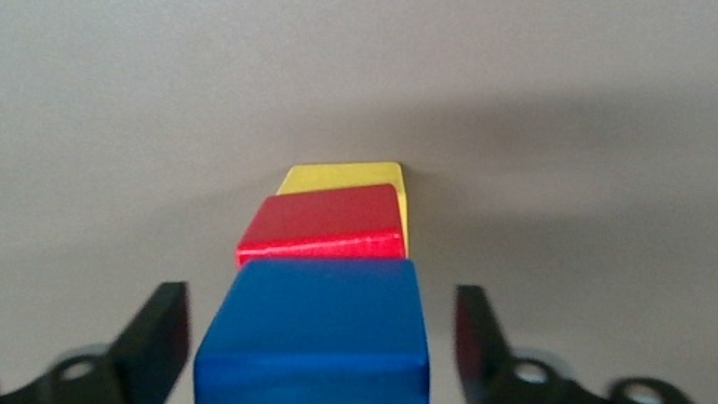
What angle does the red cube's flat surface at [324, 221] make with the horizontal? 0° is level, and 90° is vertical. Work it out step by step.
Normal (right, down, forward): x=-0.07, y=-0.95, z=-0.32
Up: x=-0.04, y=0.32, z=-0.95
Result: 90°.

